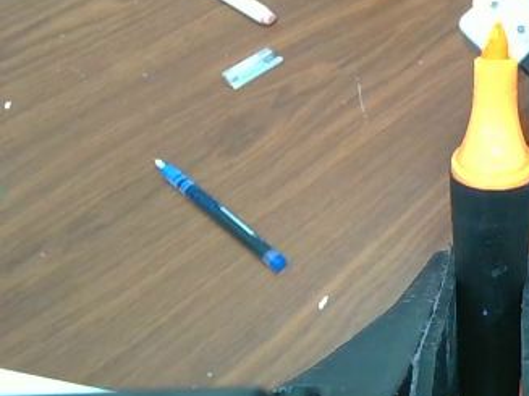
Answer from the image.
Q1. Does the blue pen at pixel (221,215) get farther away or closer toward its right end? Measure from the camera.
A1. closer

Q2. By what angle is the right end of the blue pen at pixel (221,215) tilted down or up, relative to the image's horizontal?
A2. 40 degrees down

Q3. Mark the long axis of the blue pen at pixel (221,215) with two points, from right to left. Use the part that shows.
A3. (284,267) and (155,160)

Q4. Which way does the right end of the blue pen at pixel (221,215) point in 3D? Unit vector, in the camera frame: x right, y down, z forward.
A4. (0.66, 0.57, -0.49)

